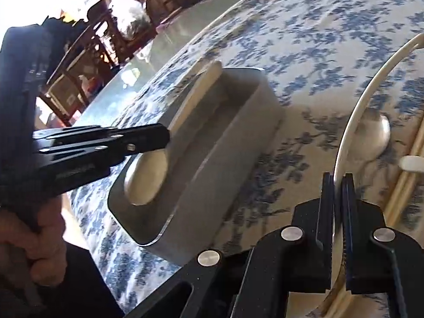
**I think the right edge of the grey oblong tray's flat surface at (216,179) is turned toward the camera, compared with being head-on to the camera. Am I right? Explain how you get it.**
Normal (right, down, forward): [0.63, 0.21, -0.74]
Result: No

